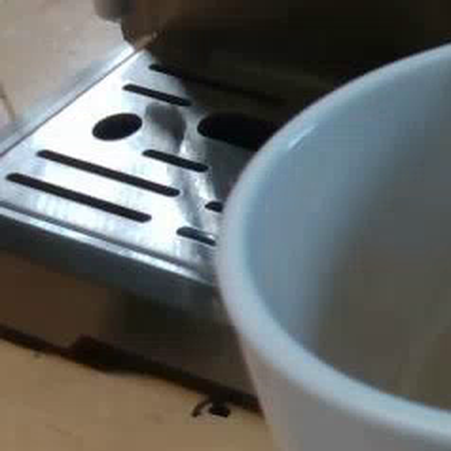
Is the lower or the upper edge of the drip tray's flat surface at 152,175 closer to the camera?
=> Lower.
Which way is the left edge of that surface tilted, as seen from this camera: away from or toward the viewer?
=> Away.
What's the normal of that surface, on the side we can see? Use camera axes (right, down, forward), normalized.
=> (-0.25, -0.77, -0.58)
